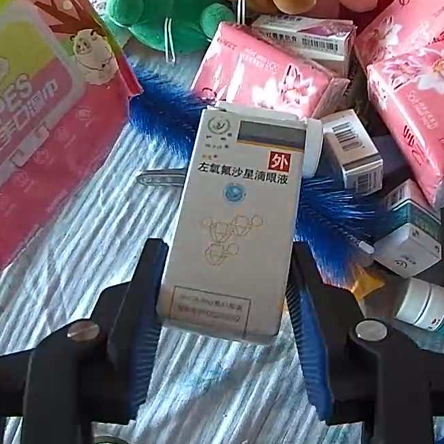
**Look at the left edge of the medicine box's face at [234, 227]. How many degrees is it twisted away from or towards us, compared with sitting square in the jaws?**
1° away from us.

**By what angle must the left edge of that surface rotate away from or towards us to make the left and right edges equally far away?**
0°.

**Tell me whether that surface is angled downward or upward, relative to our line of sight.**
Upward.

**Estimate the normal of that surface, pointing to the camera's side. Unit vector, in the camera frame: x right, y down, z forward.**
(-0.02, -0.29, -0.96)

